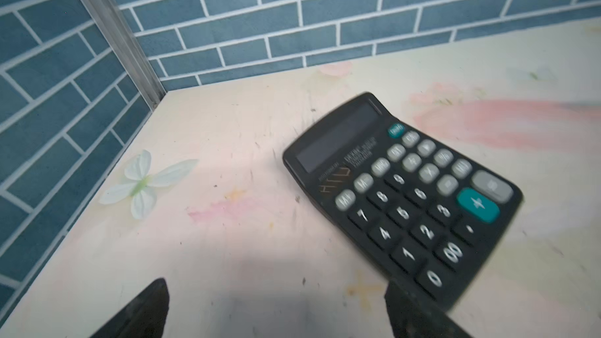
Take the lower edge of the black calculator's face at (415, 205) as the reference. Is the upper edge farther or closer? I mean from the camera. Farther.
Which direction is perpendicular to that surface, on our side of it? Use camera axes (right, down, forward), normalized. (0.01, -0.61, -0.80)
